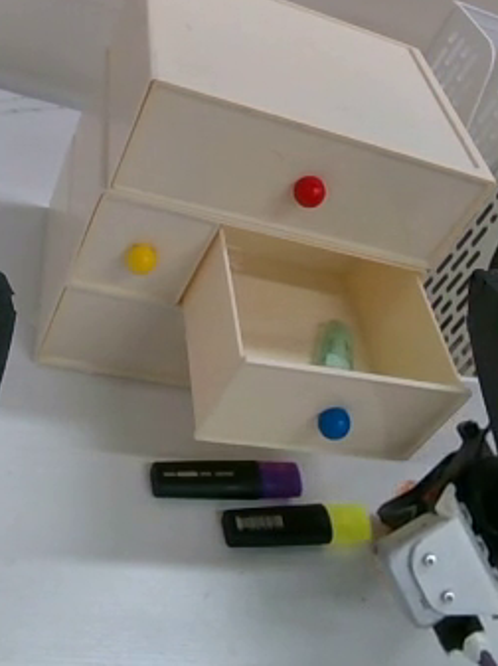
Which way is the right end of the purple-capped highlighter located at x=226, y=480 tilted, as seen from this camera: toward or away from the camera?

away from the camera

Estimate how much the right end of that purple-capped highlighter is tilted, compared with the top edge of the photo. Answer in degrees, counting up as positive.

-1

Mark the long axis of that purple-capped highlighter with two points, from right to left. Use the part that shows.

x=301, y=481 and x=150, y=479

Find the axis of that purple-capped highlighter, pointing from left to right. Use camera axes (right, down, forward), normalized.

x=0.92, y=0.09, z=0.38

